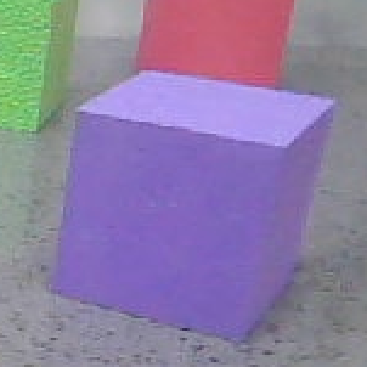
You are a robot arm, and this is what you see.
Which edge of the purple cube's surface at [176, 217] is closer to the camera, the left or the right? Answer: right
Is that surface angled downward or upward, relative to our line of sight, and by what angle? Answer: down by 17 degrees
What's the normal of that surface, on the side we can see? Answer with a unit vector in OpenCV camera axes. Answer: [-0.30, 0.25, -0.92]
